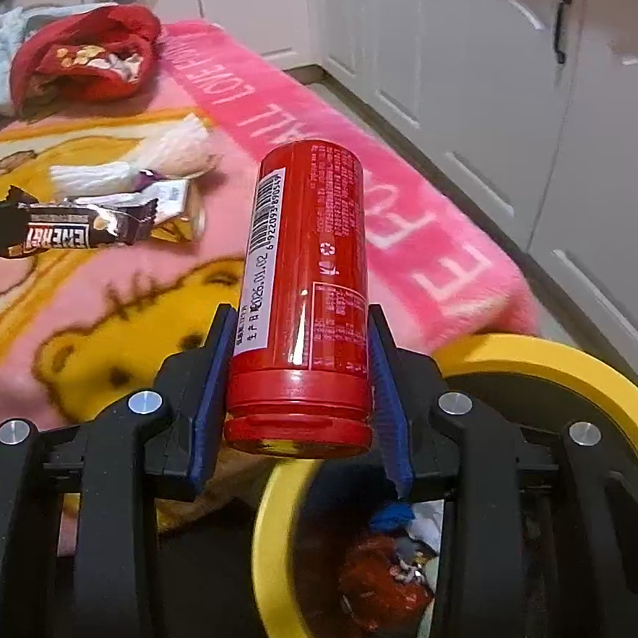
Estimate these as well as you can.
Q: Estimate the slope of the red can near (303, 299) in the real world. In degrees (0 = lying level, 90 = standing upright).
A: 11°
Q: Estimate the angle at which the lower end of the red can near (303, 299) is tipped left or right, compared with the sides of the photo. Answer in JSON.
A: {"direction": "left", "degrees": 4}
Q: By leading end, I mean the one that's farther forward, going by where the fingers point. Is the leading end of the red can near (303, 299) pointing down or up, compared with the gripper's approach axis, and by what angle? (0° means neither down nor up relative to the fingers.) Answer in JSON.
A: {"direction": "up", "degrees": 36}
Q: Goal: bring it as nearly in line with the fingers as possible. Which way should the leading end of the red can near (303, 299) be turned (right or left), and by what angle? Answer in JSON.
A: {"turn": "left", "degrees": 5}
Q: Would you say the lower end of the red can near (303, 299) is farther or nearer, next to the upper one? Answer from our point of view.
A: nearer
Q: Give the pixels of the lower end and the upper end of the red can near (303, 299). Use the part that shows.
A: (291, 457) and (315, 139)
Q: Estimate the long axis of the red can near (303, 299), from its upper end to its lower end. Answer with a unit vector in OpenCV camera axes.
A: x=-0.05, y=0.90, z=-0.43
